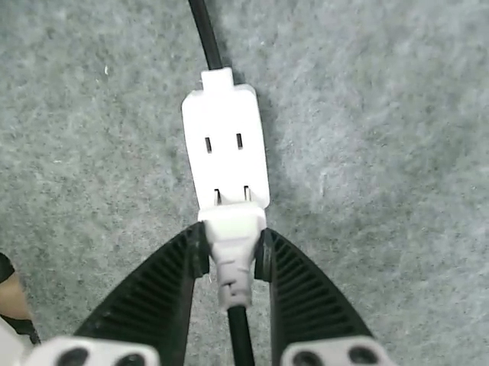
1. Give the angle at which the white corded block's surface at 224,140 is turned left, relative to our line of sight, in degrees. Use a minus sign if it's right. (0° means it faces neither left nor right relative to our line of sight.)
3
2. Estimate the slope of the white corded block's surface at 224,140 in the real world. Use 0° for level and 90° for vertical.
15°.
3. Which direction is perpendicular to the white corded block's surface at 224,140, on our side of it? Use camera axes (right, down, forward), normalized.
x=0.00, y=0.19, z=-0.98
